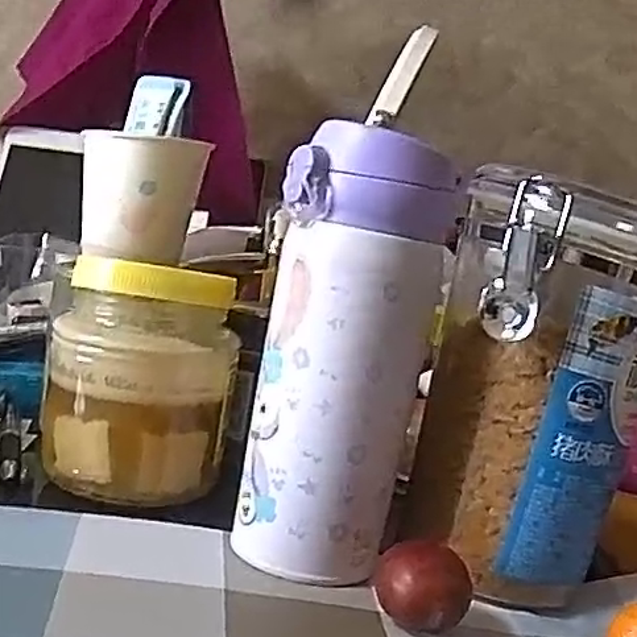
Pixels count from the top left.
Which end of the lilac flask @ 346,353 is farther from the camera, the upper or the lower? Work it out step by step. Ends: upper 394,130; lower 297,579
Axis, lower to upper (right, down, forward): (0.20, -0.97, -0.11)
Result: lower
